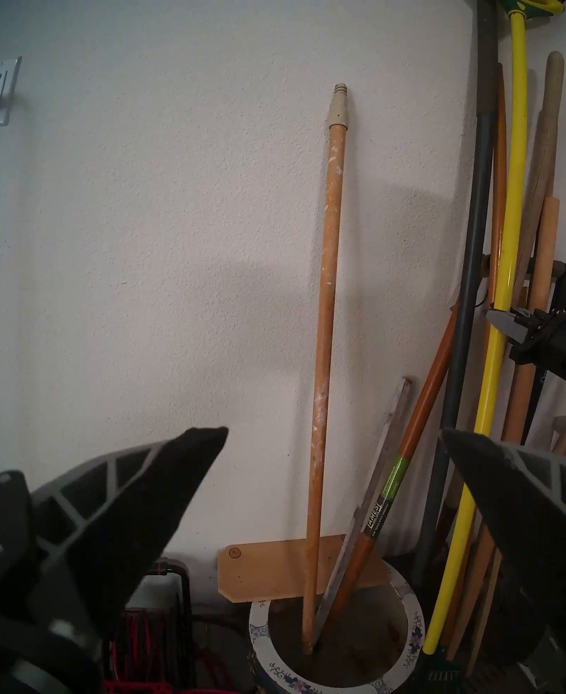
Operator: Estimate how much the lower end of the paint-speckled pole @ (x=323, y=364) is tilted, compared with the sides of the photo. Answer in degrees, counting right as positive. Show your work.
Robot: Ends: lower (x=306, y=654); upper (x=341, y=84)
Result: -3
